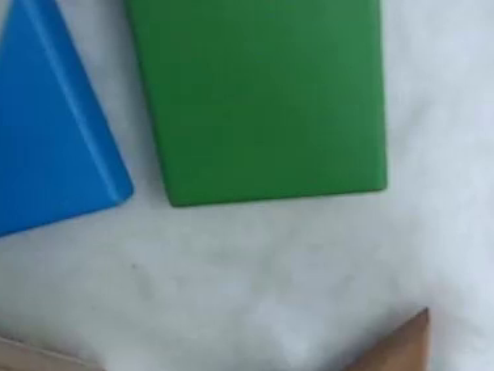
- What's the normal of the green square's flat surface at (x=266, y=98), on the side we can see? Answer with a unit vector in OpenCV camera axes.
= x=-0.13, y=0.26, z=-0.96
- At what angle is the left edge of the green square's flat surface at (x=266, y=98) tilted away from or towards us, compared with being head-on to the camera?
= away by 6 deg
